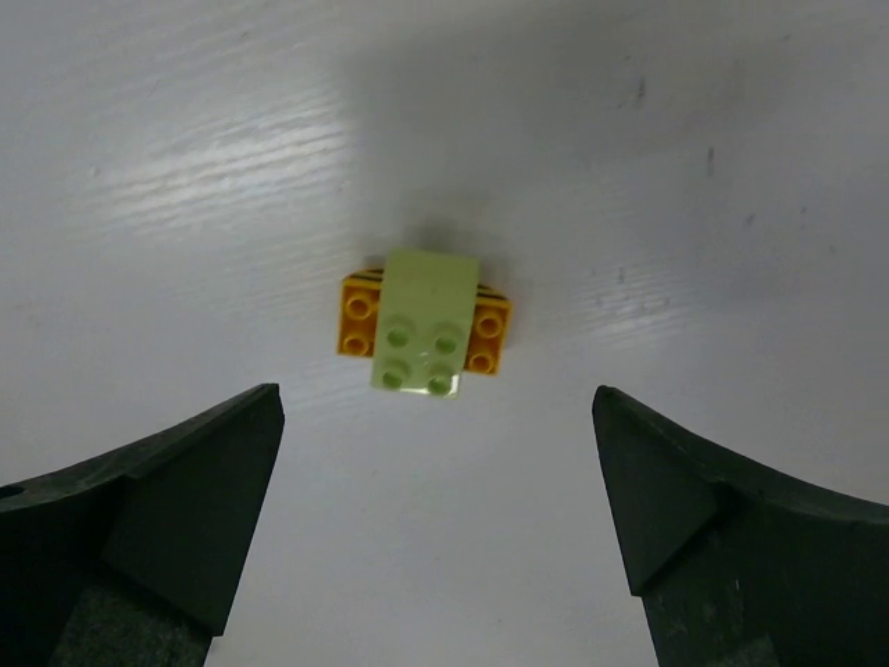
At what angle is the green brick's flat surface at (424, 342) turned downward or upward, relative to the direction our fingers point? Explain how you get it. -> Normal (right, down, forward): x=0.03, y=0.38, z=-0.92
Fingers: x=0.02, y=-0.77, z=0.64
Result: 28° up
